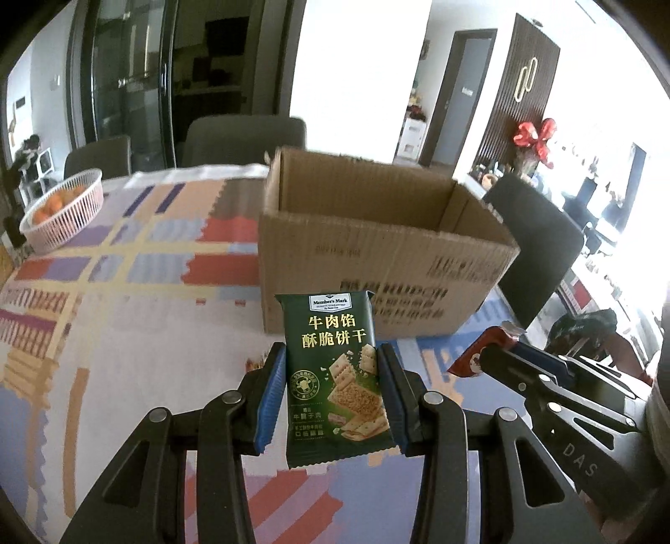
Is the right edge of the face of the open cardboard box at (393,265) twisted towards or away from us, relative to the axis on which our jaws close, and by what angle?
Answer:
away from us by 2°
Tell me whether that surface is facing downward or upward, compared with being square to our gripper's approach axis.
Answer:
downward
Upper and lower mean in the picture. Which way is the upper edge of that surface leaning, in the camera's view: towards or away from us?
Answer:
towards us
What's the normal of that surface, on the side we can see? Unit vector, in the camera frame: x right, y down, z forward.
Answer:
[0.05, 0.71, -0.70]
